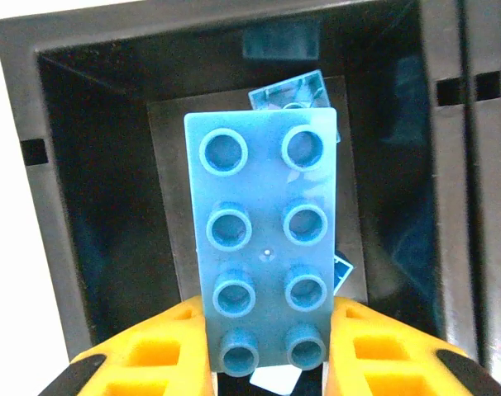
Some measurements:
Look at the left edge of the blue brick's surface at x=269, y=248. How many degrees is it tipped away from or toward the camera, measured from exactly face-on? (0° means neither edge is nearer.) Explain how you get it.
Normal (right, down, forward): [0.06, 0.22, -0.97]
Result: Toward by 7 degrees.

